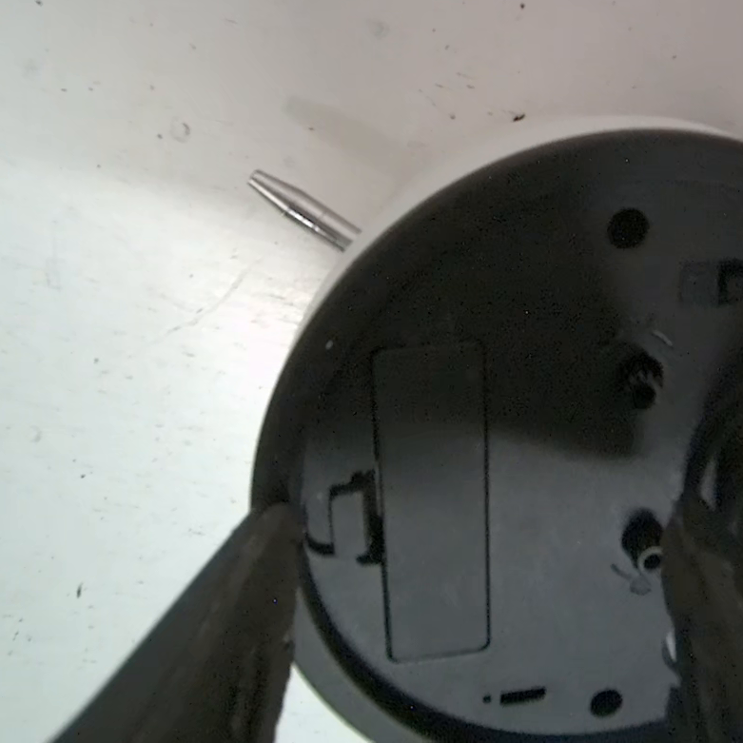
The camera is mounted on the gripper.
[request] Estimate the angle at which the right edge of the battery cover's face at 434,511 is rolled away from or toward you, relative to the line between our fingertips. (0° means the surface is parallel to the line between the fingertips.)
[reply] 4 degrees away from me.
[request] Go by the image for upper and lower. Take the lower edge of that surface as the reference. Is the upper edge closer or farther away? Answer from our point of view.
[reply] Closer.
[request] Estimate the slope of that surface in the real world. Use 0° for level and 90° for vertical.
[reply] 4 degrees.
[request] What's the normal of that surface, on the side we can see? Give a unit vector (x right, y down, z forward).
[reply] [-0.08, 0.48, -0.87]
